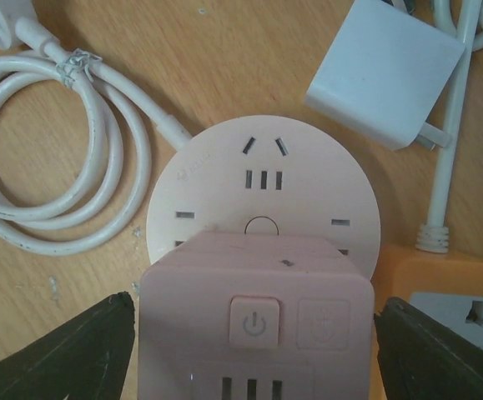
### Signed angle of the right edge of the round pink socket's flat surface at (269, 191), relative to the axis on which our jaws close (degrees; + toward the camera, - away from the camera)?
2

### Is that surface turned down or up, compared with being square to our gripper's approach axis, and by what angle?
24 deg up.

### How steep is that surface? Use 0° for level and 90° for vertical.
0 deg.

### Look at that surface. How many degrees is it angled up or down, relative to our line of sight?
1 deg down.

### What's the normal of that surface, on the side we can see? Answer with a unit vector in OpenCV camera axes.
x=-0.08, y=0.04, z=-1.00

